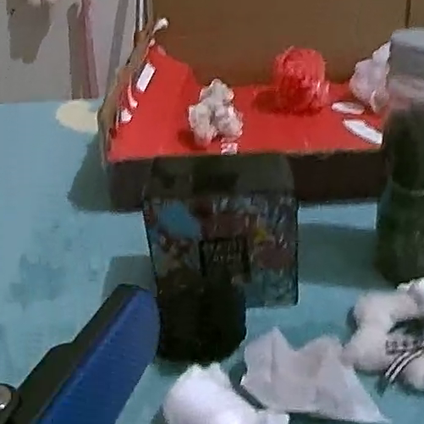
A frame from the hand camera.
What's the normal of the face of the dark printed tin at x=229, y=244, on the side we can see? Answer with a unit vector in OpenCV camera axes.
(0.01, 0.52, -0.86)
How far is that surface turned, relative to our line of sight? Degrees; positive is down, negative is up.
35
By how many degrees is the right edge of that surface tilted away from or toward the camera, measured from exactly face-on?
3 degrees away
